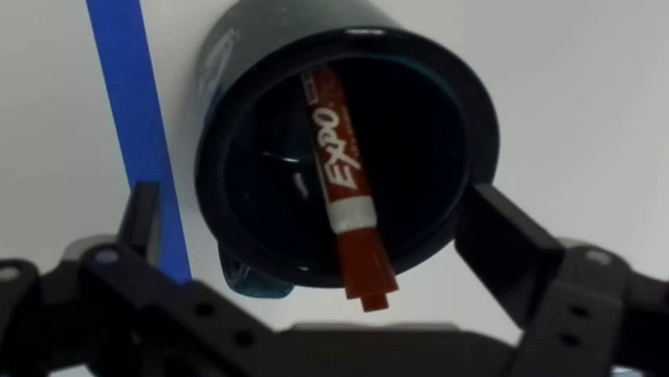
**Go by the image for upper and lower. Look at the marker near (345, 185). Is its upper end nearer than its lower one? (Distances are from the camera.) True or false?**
false

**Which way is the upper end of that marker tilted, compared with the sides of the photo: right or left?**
left

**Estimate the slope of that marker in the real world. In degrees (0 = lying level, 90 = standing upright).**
44°

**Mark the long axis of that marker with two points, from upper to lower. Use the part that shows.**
(317, 66) and (374, 310)

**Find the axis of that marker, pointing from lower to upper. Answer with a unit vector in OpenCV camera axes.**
[-0.20, -0.97, 0.16]

